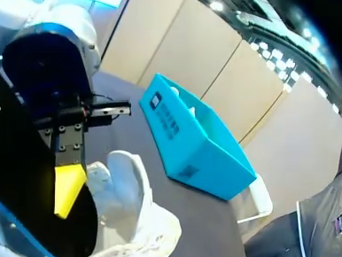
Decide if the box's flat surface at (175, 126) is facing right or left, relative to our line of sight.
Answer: left
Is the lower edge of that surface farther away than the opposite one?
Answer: no
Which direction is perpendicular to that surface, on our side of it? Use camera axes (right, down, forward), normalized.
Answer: x=-0.73, y=-0.36, z=-0.58
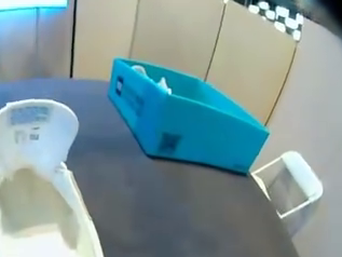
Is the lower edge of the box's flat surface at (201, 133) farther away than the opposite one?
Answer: yes
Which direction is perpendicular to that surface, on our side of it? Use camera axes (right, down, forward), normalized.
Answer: x=0.38, y=0.47, z=-0.80
